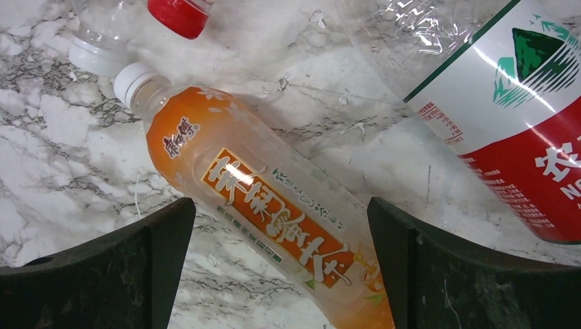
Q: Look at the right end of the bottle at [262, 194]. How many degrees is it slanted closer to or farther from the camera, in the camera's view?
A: closer to the camera by 8°
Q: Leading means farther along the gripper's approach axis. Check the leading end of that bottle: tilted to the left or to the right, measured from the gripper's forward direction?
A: to the left
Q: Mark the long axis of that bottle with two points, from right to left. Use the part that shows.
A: [397, 320] and [126, 66]
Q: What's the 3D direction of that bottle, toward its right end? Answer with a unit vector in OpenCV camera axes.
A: (0.73, 0.67, -0.10)
